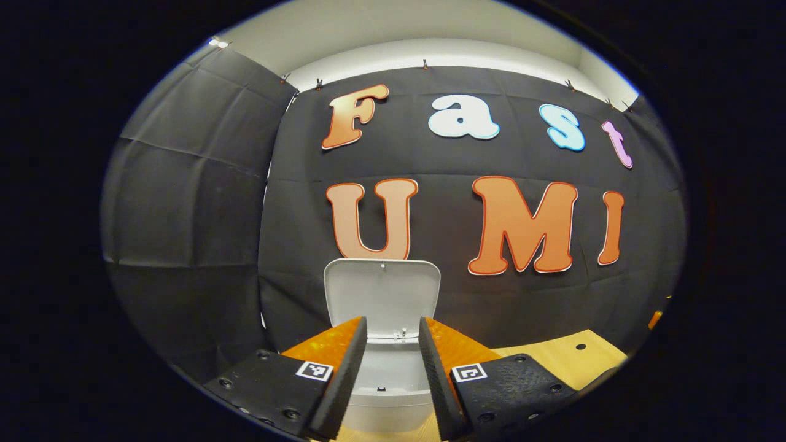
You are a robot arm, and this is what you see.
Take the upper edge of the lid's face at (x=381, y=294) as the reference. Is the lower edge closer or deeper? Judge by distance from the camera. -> deeper
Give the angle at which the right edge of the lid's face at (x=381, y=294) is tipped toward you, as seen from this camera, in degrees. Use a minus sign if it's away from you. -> 0
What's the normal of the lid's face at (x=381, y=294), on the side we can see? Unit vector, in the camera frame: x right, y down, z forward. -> x=0.06, y=0.12, z=-0.99
